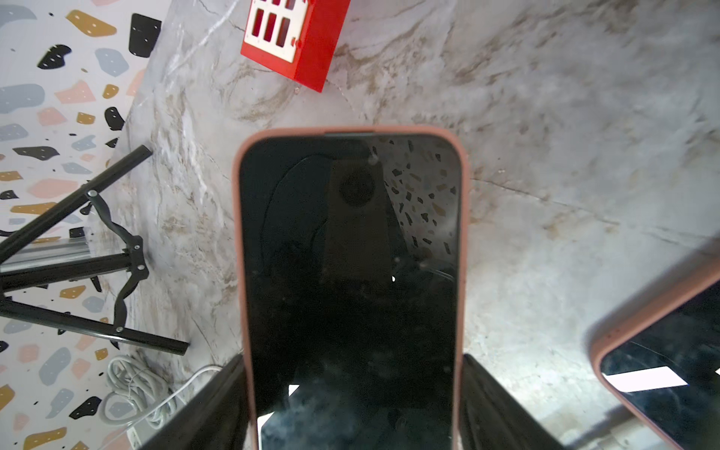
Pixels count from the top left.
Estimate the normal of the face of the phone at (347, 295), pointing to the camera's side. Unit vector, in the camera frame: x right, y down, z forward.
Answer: (0.01, 0.10, -0.99)
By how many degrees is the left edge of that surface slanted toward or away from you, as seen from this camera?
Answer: 3° away from me
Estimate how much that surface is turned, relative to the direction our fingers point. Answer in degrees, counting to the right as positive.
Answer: -1
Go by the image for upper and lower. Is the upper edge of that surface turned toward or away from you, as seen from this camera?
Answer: toward me
